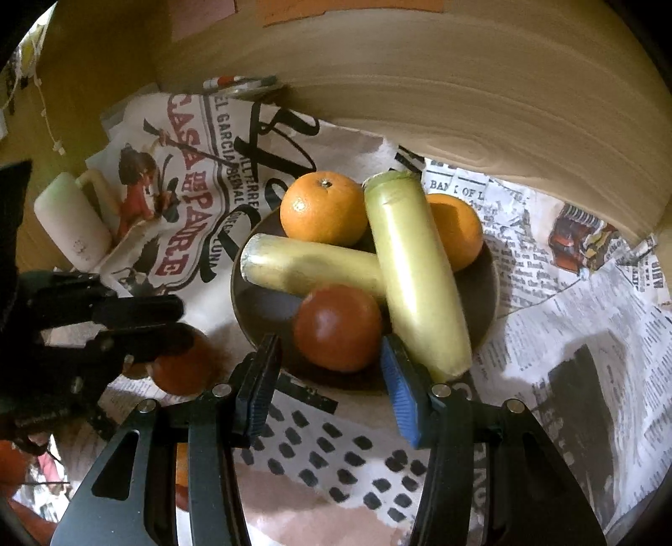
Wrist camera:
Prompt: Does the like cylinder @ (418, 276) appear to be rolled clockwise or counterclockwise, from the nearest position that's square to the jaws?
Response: counterclockwise

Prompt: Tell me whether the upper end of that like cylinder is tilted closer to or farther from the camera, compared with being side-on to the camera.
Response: farther from the camera

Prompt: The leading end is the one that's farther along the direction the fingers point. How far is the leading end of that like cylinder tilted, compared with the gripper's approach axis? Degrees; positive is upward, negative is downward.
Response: 57

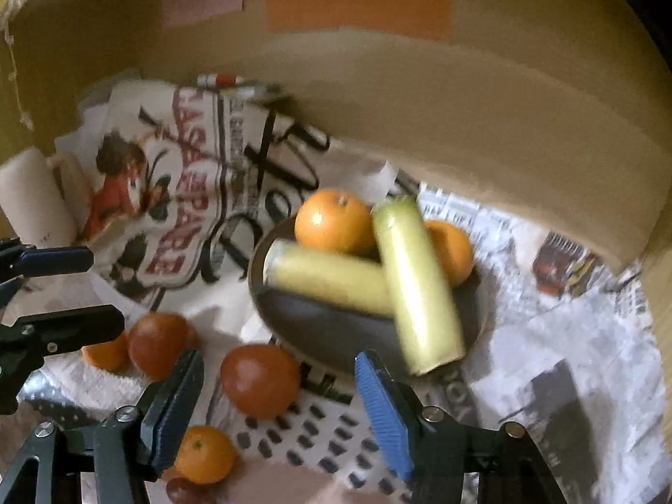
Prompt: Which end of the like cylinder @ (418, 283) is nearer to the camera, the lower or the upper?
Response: the lower end

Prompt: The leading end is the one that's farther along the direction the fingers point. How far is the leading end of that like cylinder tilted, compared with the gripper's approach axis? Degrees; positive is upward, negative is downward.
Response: 54

